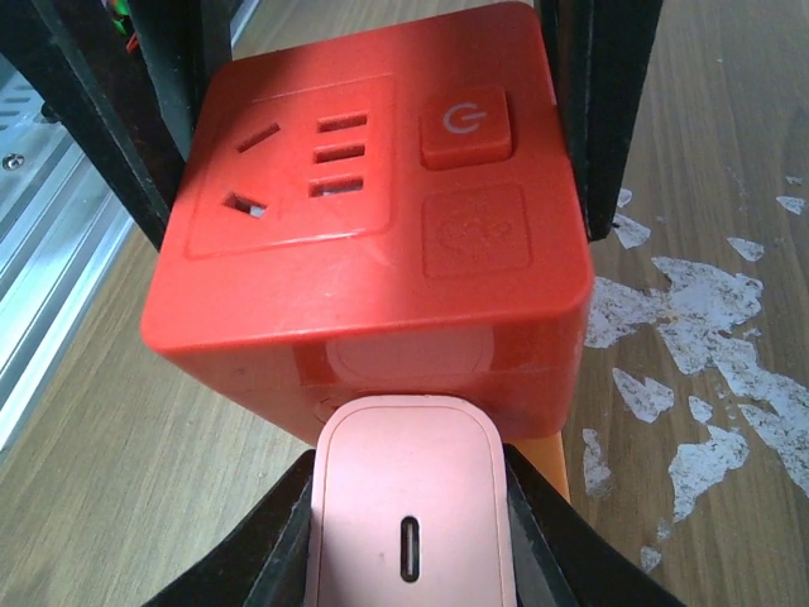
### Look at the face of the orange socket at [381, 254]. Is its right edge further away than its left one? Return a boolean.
False

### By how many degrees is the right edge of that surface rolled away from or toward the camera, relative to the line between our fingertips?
12 degrees toward.

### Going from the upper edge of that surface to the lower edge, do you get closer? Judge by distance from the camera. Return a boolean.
True

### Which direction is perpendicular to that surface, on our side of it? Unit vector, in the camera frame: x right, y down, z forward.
[-0.22, -0.45, -0.87]

